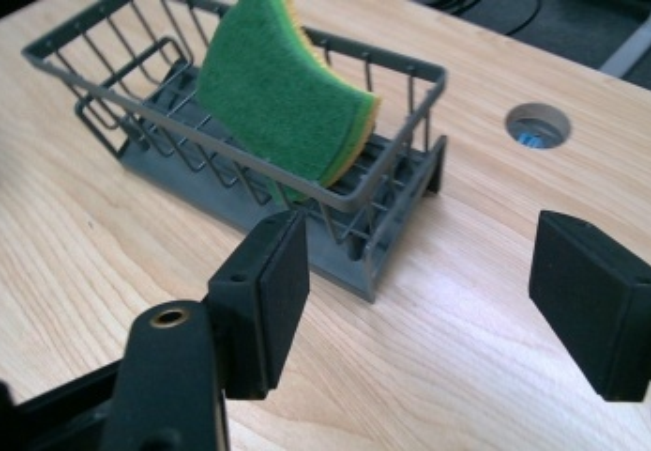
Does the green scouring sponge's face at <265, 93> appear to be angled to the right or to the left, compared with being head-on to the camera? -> to the left
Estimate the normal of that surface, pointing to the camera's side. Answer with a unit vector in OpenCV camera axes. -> [-0.56, 0.16, -0.81]
